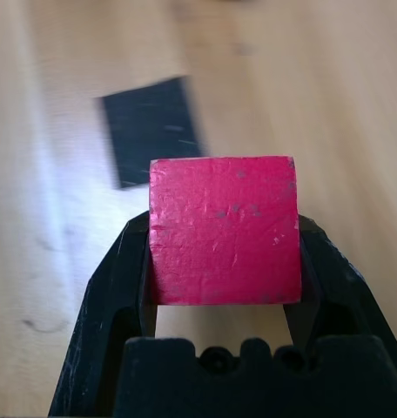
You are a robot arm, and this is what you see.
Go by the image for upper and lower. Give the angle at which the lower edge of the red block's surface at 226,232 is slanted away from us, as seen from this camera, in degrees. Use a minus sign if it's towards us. -3
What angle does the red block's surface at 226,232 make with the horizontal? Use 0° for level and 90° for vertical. 3°
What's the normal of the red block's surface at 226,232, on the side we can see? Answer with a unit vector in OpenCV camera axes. x=0.01, y=-0.12, z=-0.99
